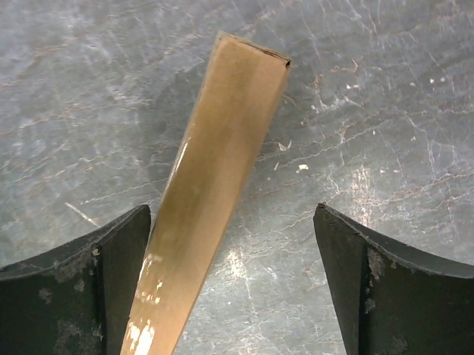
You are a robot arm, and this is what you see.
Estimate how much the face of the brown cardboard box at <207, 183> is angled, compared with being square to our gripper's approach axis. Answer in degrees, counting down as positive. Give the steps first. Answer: Normal (right, down, forward): [-0.06, 0.24, -0.97]
Fingers: [-0.02, -0.77, 0.64]
Result: -37
